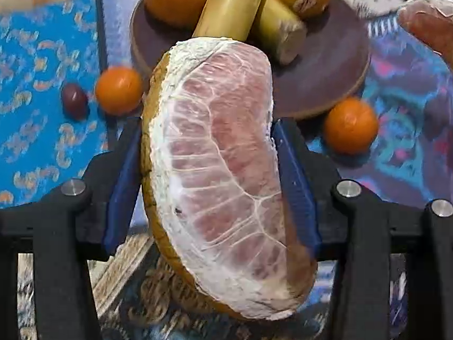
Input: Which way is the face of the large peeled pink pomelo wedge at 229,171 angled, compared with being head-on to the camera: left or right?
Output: Right.
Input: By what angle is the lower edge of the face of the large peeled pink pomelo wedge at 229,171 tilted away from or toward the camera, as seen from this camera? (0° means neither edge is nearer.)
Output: Toward by 18°.
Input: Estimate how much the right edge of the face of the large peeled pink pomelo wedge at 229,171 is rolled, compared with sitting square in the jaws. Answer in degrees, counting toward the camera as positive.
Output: -20
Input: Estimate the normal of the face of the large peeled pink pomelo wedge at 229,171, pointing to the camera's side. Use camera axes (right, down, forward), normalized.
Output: (0.39, -0.29, -0.87)
